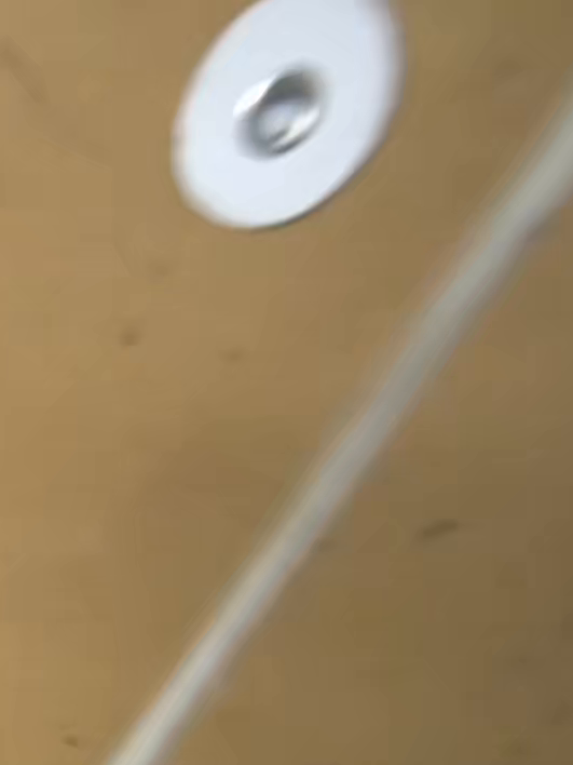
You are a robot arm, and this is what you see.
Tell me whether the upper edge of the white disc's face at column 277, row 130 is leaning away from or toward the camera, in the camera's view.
toward
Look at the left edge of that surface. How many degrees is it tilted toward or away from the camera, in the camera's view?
9 degrees toward
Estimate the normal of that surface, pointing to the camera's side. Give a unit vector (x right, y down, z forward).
[0.16, 0.40, -0.90]
